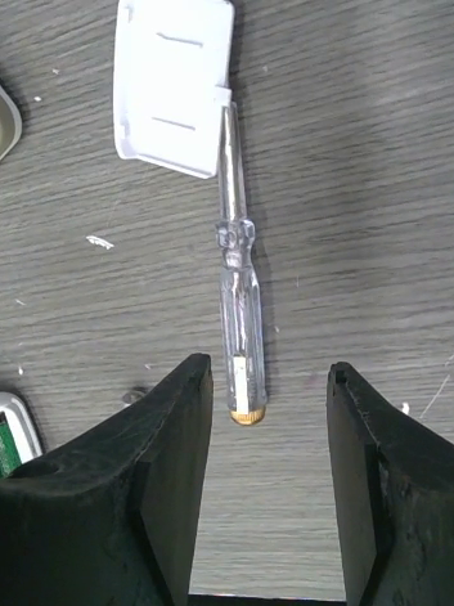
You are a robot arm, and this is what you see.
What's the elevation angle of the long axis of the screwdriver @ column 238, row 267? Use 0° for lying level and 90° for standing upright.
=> 6 degrees
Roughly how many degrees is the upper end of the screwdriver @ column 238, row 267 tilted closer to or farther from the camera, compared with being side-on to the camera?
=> 14 degrees closer
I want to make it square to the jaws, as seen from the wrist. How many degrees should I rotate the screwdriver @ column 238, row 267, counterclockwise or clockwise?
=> turn it 4 degrees CW
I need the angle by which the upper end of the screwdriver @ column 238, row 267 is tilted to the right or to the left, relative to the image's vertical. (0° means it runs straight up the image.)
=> 4 degrees left
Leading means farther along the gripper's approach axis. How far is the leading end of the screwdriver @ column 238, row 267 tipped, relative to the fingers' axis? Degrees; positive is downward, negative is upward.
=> -57
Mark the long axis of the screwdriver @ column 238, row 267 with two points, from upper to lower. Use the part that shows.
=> column 226, row 102 and column 249, row 425
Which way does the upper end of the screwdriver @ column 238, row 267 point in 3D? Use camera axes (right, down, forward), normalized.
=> (-0.07, -0.96, -0.28)
